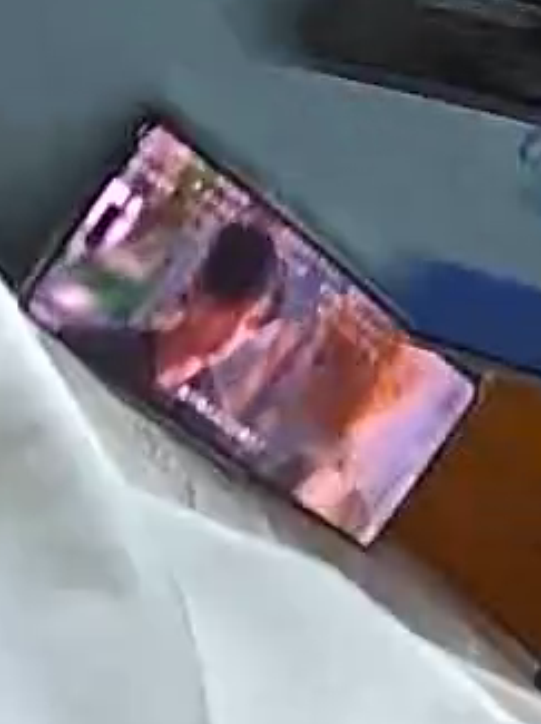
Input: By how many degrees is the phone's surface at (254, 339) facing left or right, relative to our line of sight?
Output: 32° right
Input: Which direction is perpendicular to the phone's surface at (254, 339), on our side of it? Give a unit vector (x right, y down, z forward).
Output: (0.52, 0.21, -0.83)
